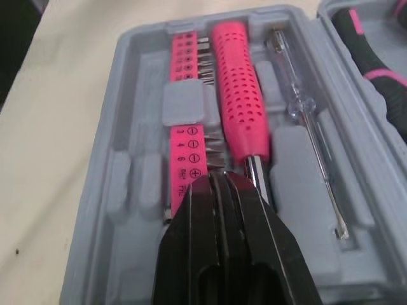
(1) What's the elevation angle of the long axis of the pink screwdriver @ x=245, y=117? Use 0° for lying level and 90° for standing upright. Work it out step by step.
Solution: Ends: upper x=225, y=21; lower x=264, y=207
Axis, lower to upper (right, down, forward): x=-0.07, y=-0.86, z=0.51
Up: x=-0.15, y=-0.52, z=-0.84
Result: 1°
